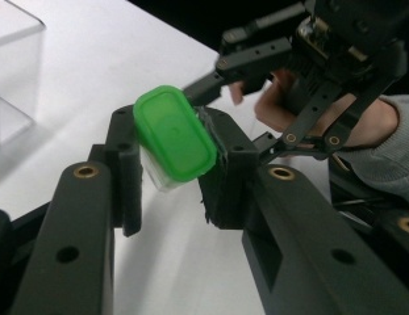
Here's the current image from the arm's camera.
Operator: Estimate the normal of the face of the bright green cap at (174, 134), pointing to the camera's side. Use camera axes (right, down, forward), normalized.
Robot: (0.09, -0.19, -0.98)
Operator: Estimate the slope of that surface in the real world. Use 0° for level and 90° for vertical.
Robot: 40 deg.
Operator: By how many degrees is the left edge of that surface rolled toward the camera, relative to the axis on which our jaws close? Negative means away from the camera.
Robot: -5
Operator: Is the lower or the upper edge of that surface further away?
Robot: The upper edge.
